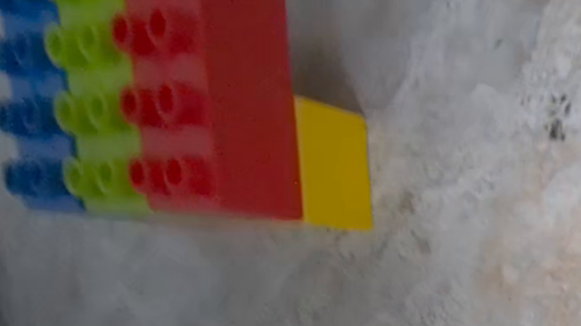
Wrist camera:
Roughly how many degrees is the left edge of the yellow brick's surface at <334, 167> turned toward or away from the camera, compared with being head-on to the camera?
33° toward the camera

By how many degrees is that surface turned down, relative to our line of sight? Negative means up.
-7

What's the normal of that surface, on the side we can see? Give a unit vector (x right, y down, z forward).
[0.50, -0.11, -0.86]

